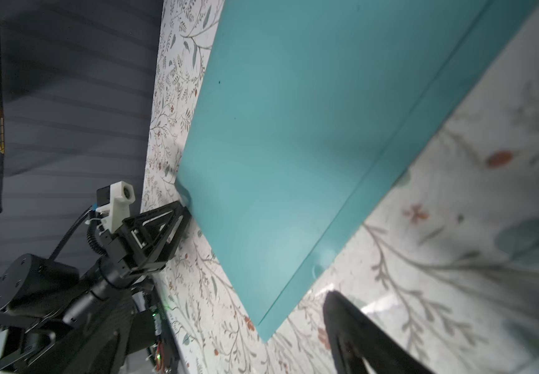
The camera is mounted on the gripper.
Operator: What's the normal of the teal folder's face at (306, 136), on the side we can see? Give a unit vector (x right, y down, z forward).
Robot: [-0.69, -0.02, -0.73]
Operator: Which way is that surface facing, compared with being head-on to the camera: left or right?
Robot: left
